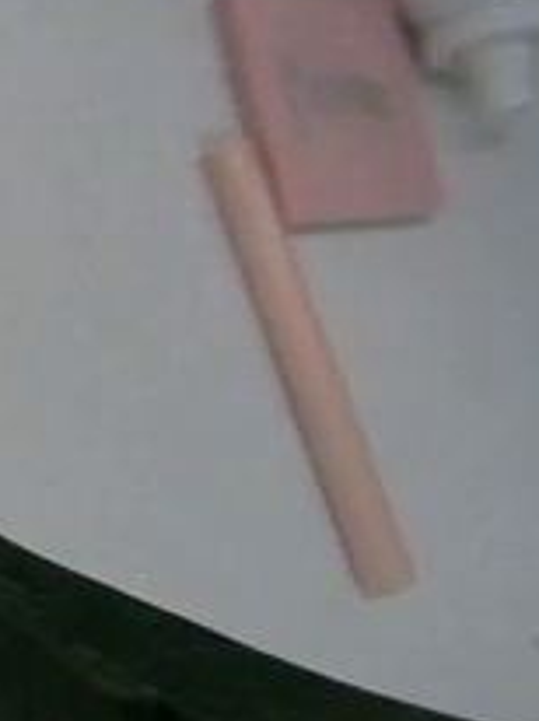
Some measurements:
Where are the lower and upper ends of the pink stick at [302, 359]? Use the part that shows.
[389, 594] and [221, 138]
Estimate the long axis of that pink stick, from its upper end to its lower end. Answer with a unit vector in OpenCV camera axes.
[0.29, 0.96, 0.02]
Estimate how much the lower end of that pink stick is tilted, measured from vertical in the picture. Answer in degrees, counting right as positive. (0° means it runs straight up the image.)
20
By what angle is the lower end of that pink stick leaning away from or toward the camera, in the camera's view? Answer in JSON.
{"direction": "away", "degrees": 1}
